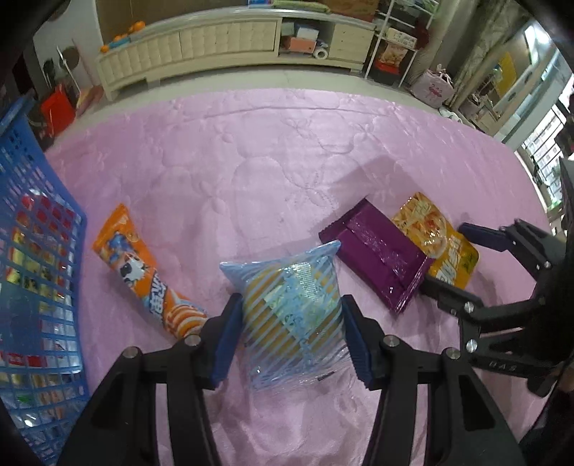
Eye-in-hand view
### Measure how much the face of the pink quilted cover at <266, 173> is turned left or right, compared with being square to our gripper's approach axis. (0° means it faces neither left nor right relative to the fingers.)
7° right

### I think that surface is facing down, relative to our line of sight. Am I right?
No

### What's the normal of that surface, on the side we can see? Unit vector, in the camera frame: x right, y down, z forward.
(0.10, -0.42, -0.90)

